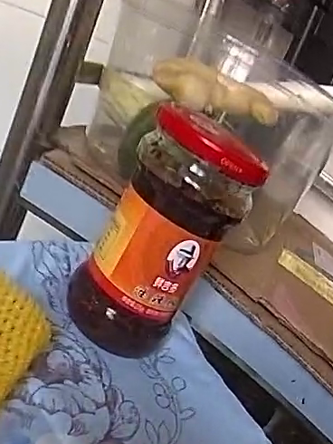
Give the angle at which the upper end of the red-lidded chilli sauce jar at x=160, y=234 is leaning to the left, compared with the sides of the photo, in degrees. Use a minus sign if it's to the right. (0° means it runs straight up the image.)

-30

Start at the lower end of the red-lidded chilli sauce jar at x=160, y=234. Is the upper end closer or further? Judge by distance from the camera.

Closer.

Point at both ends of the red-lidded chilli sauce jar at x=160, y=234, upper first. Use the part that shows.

x=220, y=124 and x=94, y=343

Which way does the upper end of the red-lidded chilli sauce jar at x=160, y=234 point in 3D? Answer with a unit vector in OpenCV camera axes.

x=0.49, y=-0.81, z=-0.32

